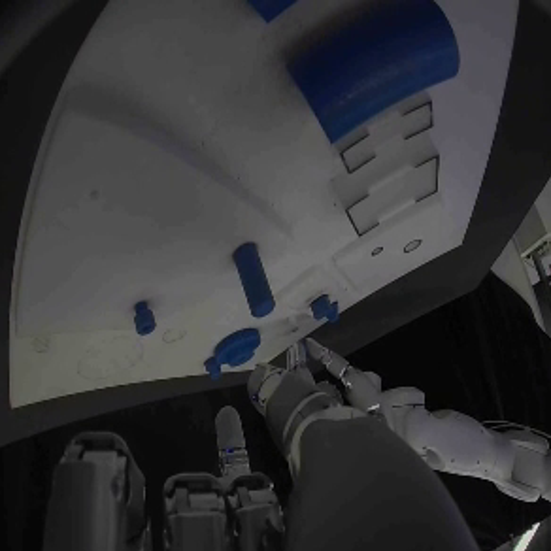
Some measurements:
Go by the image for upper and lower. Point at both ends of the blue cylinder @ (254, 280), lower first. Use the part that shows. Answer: (265, 314) and (242, 245)
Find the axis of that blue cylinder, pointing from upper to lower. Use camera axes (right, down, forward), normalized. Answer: x=0.35, y=0.83, z=-0.43
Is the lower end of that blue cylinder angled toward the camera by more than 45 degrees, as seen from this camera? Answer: nope
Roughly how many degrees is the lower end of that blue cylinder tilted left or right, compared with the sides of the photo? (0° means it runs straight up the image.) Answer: right by 18 degrees
